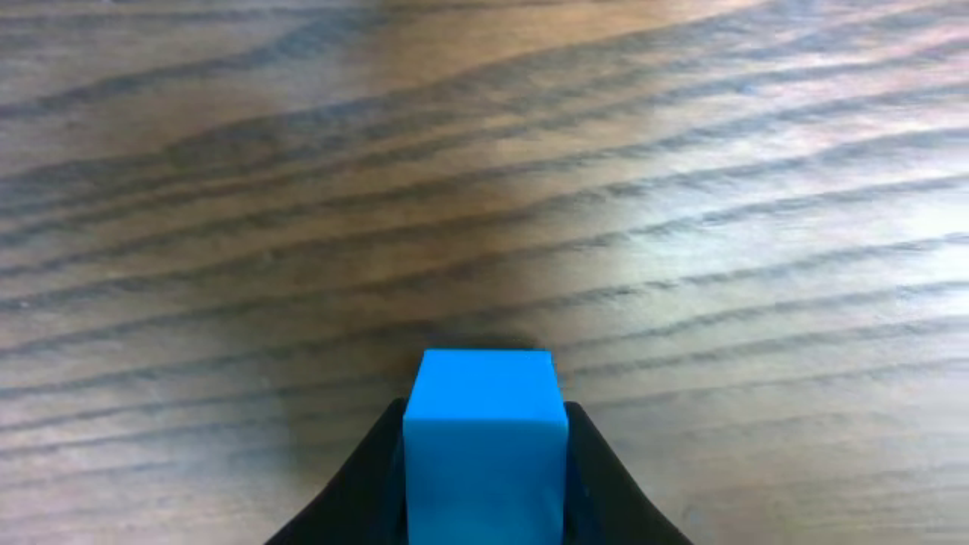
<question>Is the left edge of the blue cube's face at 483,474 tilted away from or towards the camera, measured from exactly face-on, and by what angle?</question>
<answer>2 degrees towards.</answer>
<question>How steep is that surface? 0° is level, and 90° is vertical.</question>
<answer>7 degrees.</answer>
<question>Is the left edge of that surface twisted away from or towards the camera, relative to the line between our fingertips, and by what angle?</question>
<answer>2 degrees towards.</answer>
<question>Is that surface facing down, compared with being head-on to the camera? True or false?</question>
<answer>True.</answer>
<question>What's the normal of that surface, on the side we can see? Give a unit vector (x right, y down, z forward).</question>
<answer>x=0.03, y=0.15, z=-0.99</answer>
